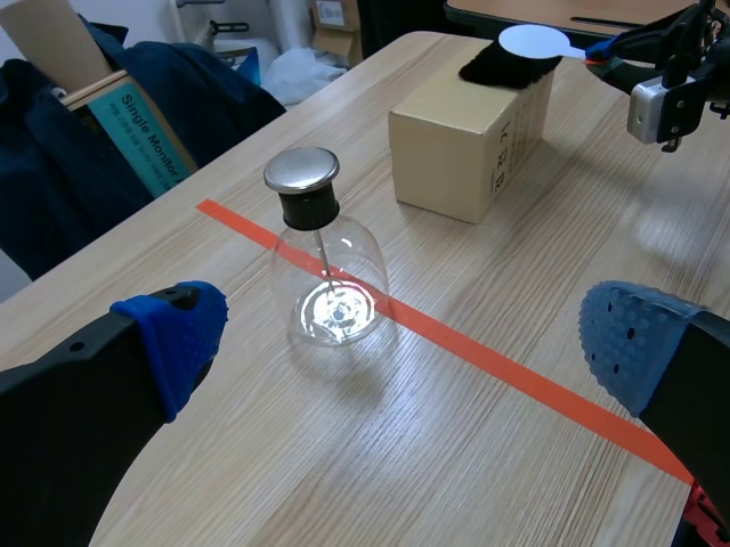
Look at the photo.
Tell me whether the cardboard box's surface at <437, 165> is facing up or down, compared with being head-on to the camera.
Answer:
down
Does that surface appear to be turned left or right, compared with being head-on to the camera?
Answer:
left
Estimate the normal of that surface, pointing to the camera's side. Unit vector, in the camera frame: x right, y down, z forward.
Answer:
x=-0.54, y=0.66, z=-0.52
